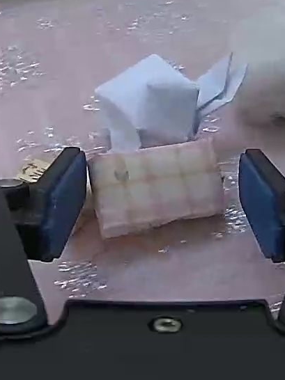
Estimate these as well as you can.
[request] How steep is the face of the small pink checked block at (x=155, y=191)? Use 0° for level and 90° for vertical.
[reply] 50 deg
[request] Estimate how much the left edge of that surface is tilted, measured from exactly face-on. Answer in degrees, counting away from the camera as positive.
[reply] -6
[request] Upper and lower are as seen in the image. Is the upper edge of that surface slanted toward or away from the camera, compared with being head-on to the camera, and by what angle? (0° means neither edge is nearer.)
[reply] Toward by 7 deg
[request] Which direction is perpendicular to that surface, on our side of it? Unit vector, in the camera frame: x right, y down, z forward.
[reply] x=0.09, y=0.12, z=-0.99
